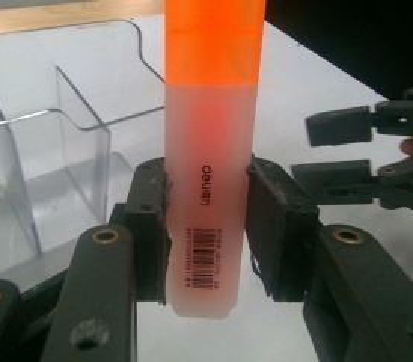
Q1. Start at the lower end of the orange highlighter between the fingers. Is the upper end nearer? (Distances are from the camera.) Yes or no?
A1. Yes.

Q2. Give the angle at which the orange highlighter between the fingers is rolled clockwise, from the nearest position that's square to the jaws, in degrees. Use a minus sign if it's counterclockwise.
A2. 0

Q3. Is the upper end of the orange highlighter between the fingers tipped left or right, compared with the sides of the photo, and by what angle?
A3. Right by 2 deg.

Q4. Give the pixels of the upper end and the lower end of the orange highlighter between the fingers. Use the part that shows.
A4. column 212, row 0 and column 202, row 317

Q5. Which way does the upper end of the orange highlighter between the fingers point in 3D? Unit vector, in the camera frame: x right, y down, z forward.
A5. x=0.03, y=-0.96, z=-0.29

